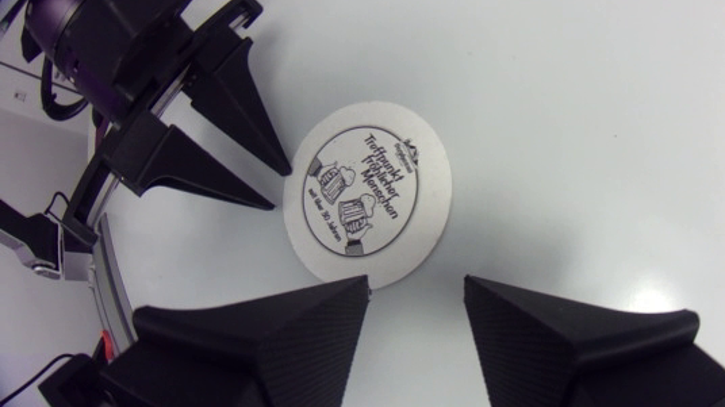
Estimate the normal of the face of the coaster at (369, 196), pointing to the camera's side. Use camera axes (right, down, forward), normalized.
(-0.46, -0.12, -0.88)
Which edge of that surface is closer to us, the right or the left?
The right edge.
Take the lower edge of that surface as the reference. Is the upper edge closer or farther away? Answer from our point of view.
Farther away.
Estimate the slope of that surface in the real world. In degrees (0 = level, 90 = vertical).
0 degrees.
